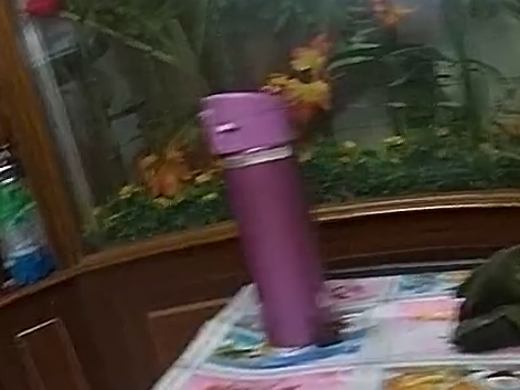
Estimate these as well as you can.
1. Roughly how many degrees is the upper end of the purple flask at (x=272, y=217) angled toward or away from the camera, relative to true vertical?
toward the camera by 1 degree
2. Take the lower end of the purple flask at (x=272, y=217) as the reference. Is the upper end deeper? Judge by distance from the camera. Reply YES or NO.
NO
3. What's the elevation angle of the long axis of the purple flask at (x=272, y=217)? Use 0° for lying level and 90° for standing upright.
86 degrees
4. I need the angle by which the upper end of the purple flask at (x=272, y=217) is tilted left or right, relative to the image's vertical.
left by 14 degrees
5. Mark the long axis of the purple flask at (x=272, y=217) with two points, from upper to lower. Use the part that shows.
(x=238, y=88) and (x=304, y=349)
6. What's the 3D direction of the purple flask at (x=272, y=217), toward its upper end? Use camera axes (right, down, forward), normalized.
x=-0.23, y=-0.97, z=-0.12
